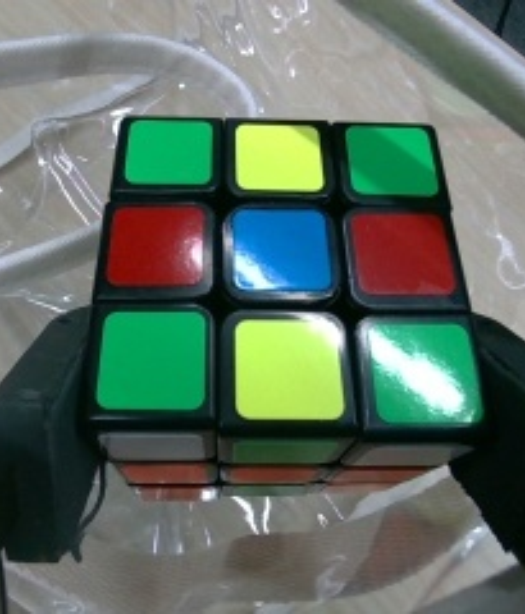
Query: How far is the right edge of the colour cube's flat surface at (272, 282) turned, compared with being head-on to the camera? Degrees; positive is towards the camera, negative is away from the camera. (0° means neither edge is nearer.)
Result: -7
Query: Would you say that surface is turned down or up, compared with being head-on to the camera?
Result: up
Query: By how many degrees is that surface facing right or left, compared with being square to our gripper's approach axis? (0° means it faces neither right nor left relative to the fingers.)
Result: 1° right
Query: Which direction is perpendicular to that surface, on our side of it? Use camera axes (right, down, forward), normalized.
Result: [0.09, -0.42, -0.90]
